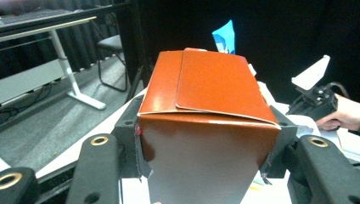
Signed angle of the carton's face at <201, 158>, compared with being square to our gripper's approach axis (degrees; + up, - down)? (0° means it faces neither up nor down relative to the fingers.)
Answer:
-16
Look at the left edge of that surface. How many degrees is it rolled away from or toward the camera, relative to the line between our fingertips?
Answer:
Away by 3 degrees.
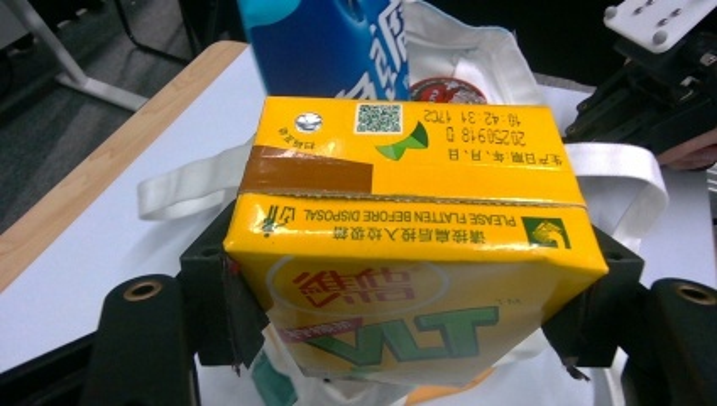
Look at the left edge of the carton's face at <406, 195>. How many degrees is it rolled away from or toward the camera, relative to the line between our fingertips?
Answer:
0 degrees.
